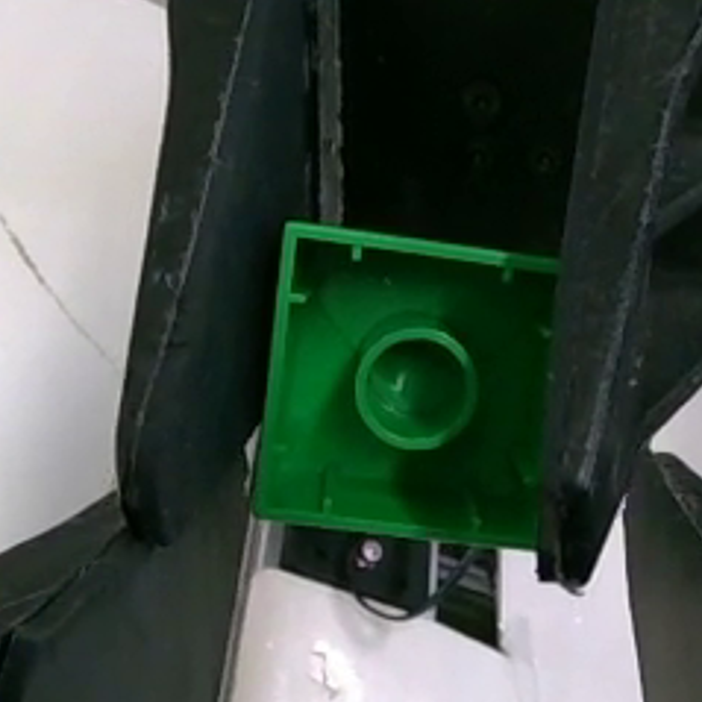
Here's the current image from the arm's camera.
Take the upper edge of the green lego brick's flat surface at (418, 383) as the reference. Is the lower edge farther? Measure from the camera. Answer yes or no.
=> Yes.
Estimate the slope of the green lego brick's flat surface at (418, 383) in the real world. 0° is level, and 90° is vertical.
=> 59°.
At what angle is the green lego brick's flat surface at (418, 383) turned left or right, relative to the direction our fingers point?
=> 1° right.
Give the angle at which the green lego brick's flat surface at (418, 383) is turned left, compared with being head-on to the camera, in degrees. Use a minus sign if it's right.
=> 2
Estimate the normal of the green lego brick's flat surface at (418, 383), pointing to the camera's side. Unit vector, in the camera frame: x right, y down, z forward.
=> x=-0.10, y=0.18, z=-0.98
